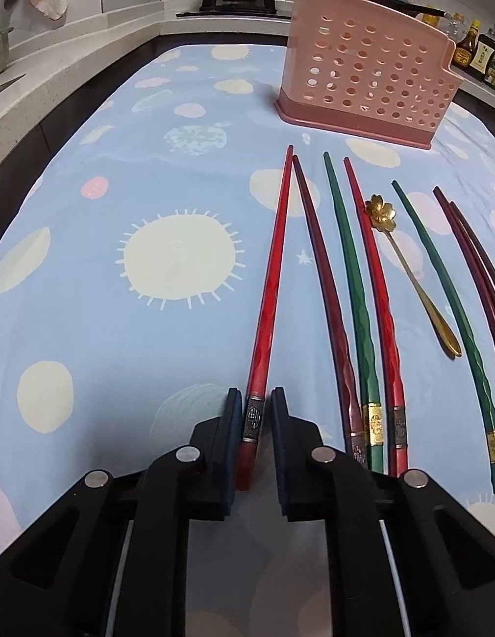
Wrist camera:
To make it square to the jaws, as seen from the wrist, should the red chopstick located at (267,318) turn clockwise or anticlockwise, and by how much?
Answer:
Turn it 11 deg anticlockwise
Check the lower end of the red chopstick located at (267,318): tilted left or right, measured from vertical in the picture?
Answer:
Left
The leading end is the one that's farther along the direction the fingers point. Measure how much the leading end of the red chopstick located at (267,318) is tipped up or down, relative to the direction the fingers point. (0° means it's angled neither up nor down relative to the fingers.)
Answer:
46 deg up
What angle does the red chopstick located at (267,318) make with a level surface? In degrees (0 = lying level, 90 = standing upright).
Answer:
1 deg
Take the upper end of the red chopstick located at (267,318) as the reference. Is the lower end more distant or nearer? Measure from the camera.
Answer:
Nearer
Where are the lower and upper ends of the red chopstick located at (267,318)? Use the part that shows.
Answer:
(241,490) and (290,145)
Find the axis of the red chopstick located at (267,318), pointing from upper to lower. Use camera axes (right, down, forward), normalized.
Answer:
x=-0.16, y=0.87, z=-0.47
